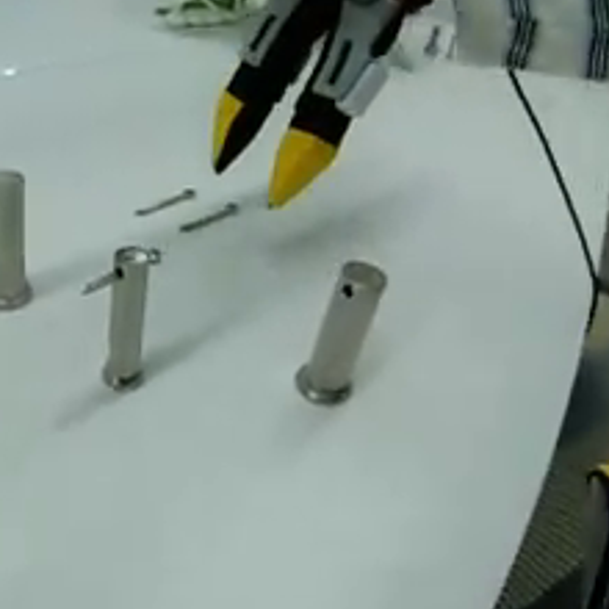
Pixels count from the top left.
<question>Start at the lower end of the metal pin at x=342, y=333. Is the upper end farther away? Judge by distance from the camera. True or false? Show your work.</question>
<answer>Ends: upper x=367, y=263; lower x=316, y=403
Axis, lower to upper (right, down, forward): (0.23, -0.78, -0.59)
Result: False</answer>
